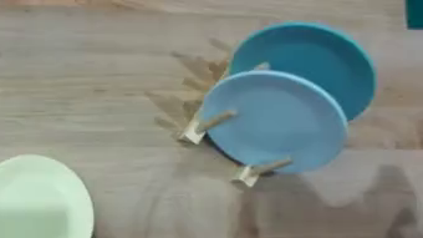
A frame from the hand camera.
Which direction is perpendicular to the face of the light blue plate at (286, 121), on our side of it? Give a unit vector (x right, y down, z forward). x=-0.37, y=0.67, z=-0.64
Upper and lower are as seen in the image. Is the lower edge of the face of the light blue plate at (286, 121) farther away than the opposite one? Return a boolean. True
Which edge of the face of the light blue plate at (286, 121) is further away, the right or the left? The left edge
